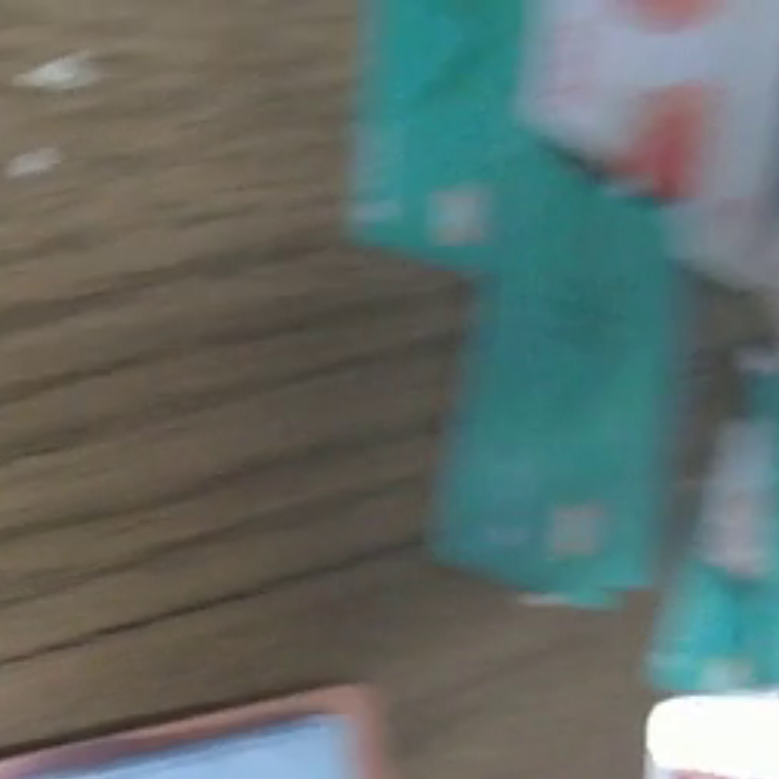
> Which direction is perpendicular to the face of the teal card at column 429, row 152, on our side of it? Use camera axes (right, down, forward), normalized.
(0.67, -0.15, -0.72)
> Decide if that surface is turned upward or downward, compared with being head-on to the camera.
Upward.
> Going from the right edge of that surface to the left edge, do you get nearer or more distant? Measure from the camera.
Nearer.
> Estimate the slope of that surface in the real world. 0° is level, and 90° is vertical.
0°.
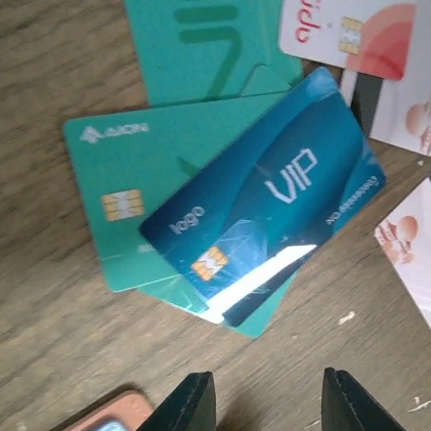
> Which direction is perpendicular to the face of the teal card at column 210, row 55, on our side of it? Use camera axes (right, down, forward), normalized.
(0.29, 0.17, -0.94)
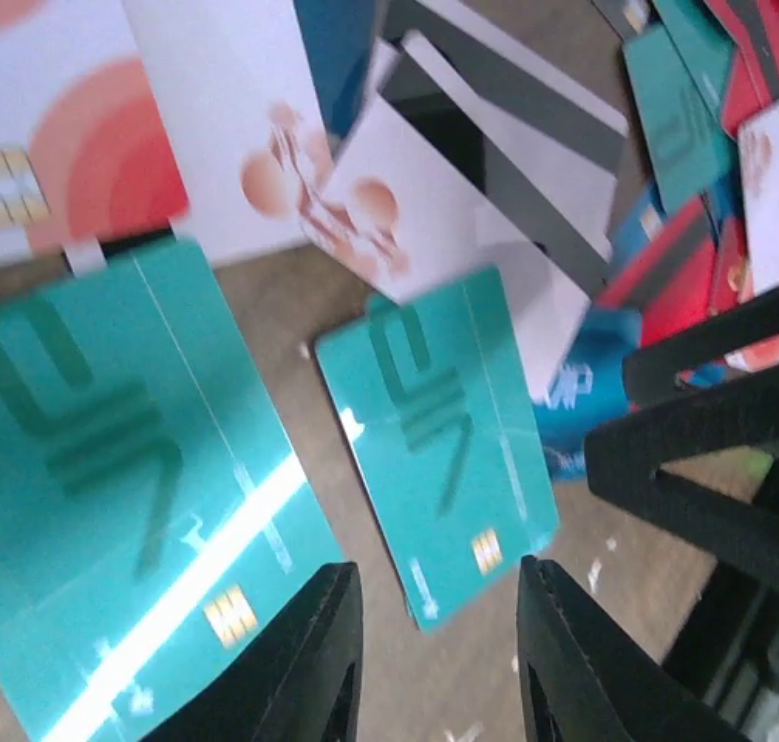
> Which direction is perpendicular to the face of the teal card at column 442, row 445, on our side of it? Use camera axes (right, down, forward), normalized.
(0.51, 0.16, -0.85)
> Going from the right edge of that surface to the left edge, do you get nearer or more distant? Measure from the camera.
Nearer.
